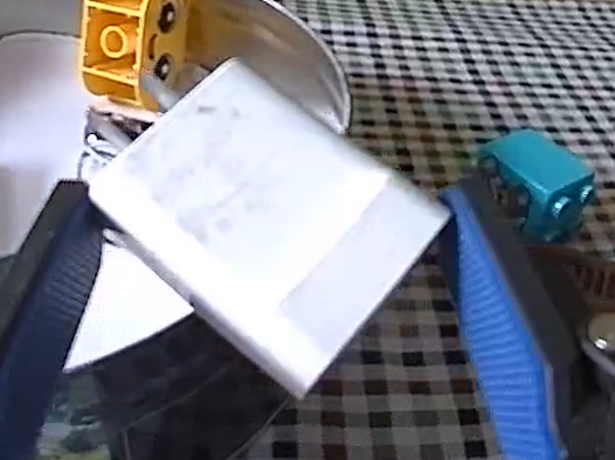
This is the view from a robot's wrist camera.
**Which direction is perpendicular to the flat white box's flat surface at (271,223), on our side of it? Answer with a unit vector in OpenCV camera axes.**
(0.04, -0.33, -0.94)

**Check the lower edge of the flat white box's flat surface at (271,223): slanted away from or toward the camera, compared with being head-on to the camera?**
toward

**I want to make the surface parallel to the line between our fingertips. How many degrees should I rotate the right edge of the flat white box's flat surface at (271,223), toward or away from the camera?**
turn it 1 degree away from the camera

